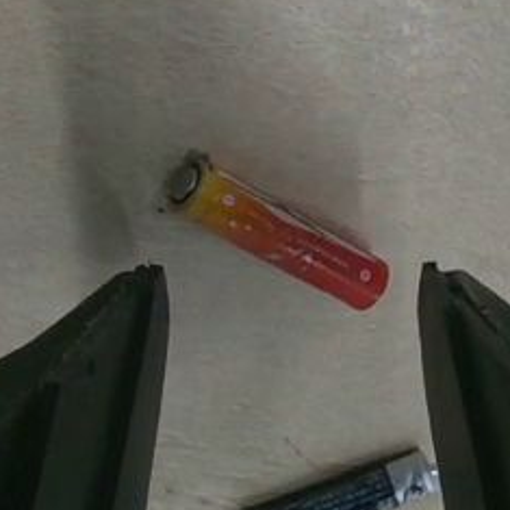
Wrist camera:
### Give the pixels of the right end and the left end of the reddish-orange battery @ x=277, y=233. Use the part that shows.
x=385, y=291 and x=169, y=176

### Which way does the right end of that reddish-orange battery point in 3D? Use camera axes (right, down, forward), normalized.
[0.75, 0.38, 0.54]

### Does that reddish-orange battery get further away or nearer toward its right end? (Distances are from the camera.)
further away

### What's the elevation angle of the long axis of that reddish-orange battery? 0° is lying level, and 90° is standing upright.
2 degrees

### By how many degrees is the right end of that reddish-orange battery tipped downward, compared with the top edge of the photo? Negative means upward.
28

